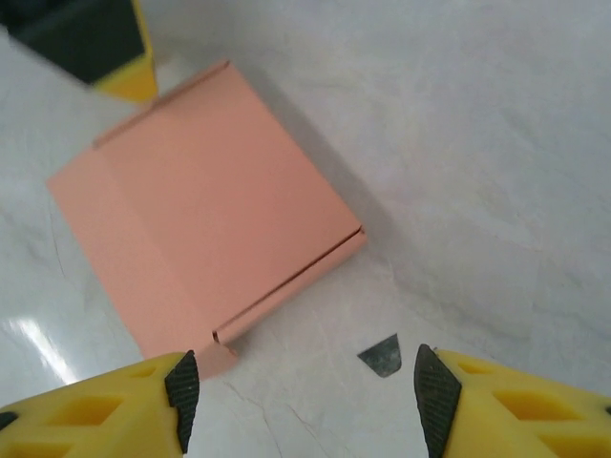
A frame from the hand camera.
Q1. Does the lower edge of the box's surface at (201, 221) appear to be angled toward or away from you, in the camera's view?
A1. toward

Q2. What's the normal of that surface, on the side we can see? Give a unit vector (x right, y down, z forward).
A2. [-0.05, -0.28, -0.96]

